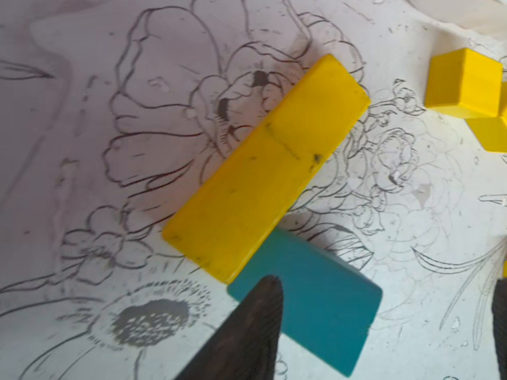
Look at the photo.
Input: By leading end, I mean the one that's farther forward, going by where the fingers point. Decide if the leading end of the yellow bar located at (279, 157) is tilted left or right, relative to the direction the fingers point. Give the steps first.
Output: Ends: upper (347, 69); lower (196, 264)
Axis, lower to upper (right, down, forward): (0.61, -0.79, 0.00)
Fingers: (0.30, -0.63, 0.71)
Result: Right.
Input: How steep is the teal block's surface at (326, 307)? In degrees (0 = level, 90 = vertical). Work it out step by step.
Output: Normal (right, down, forward): (-0.46, -0.25, -0.85)
Up: (0.19, 0.13, -0.97)
Result: 45 degrees.
